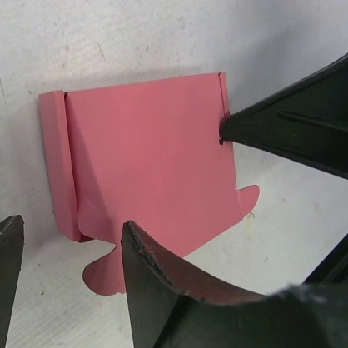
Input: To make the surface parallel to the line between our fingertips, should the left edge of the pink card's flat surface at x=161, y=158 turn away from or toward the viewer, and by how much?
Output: Turn it away from the viewer by 32°.
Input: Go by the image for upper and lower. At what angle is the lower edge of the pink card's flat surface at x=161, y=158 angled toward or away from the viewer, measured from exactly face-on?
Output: Toward the viewer by 6°.
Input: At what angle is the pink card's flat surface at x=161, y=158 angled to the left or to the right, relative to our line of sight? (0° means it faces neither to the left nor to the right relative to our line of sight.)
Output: To the right by 45°.
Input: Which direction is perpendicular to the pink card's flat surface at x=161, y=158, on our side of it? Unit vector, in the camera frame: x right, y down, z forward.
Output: [0.72, -0.04, -0.69]
